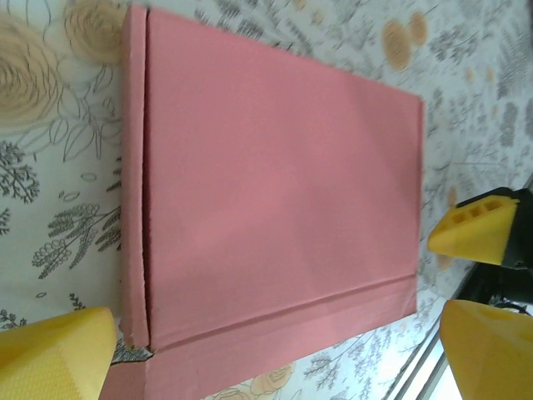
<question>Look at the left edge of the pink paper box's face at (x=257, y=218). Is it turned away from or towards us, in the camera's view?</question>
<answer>towards us</answer>
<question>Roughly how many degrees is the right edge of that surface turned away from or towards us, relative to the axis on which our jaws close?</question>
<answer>38 degrees away from us</answer>
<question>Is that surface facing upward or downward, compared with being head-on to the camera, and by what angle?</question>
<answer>4 degrees downward</answer>
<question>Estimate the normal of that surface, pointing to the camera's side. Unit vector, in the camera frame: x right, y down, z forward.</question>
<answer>x=0.60, y=0.02, z=-0.80</answer>
